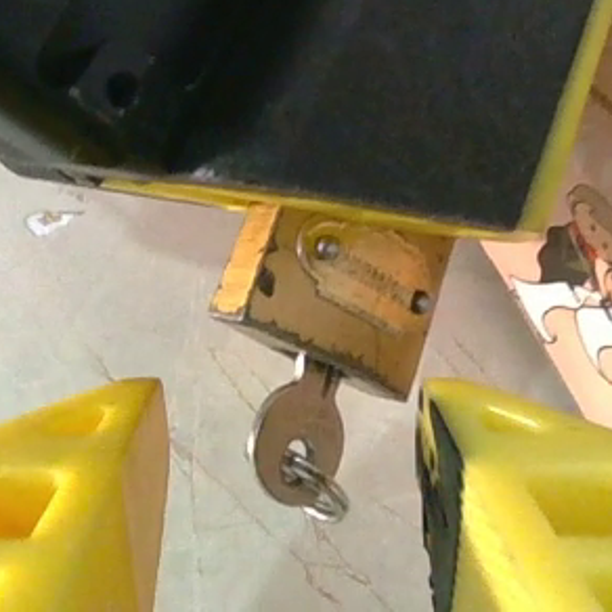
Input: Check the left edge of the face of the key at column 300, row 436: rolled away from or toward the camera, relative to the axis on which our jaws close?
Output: toward
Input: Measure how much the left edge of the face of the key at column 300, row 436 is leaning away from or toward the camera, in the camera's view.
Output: toward by 29 deg
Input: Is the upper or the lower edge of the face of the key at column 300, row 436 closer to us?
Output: upper
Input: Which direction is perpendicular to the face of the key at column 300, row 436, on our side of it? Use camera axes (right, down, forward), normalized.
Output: x=0.46, y=0.24, z=-0.85
